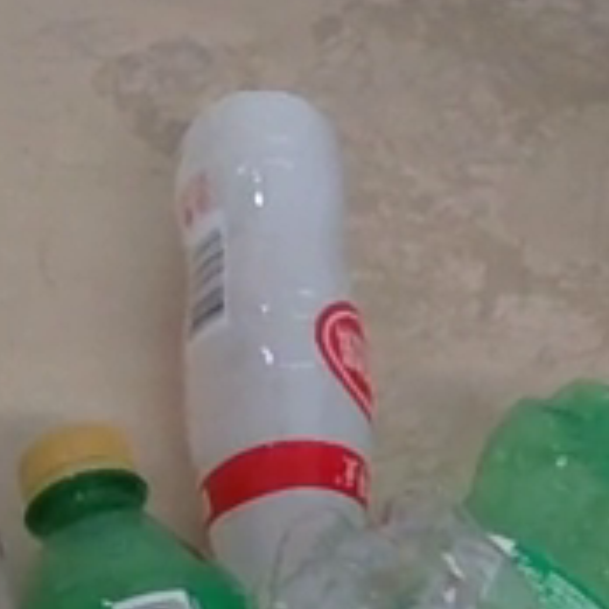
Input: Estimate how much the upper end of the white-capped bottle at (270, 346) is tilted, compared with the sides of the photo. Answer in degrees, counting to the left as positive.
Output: 2
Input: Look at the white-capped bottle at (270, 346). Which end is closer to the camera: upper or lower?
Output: lower
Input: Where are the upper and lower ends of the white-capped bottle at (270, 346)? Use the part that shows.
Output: (261, 92) and (278, 596)
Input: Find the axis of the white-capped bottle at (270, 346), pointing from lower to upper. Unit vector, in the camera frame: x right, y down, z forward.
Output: [-0.04, -0.84, 0.54]
